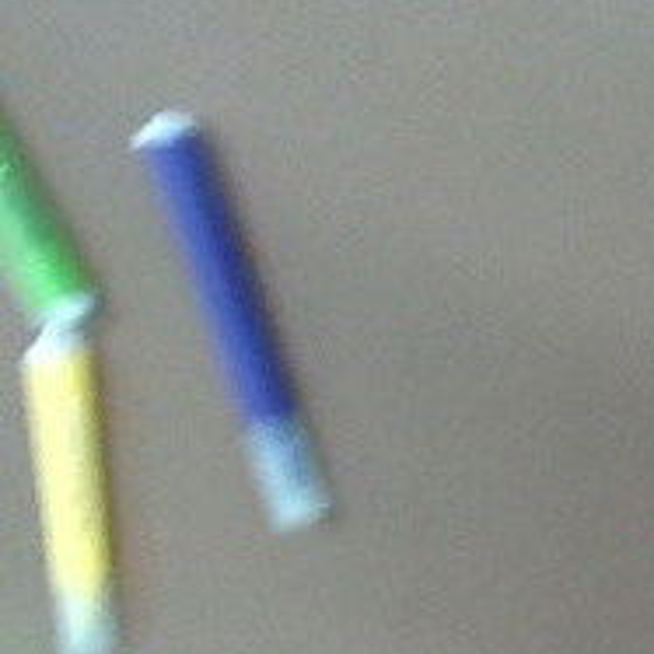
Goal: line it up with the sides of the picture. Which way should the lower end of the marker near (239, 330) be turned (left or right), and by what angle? Turn it 19° left.
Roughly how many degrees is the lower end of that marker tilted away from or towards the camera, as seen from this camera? 1° away from the camera.
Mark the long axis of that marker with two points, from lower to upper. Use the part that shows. (305, 526) and (164, 113)
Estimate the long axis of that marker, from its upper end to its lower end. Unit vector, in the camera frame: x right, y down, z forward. (0.22, 0.97, 0.03)
